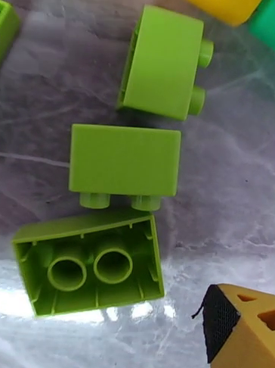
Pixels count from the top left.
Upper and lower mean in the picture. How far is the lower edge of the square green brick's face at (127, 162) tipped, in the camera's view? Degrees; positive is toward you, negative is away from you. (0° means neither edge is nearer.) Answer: -7
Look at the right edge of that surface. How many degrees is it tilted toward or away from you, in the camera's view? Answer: 6° away
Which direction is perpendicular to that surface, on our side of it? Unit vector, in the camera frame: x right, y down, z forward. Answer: (0.13, 0.20, -0.97)
